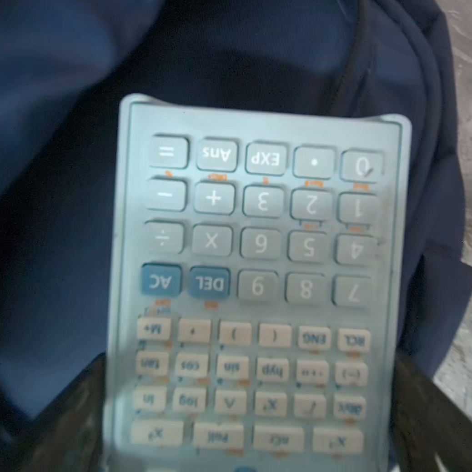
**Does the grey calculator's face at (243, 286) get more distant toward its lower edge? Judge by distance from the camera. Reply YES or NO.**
YES

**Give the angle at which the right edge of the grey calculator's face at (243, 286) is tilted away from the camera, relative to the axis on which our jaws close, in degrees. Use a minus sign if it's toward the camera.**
3

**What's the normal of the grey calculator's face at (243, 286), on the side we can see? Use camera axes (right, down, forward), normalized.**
x=0.04, y=0.14, z=-0.99

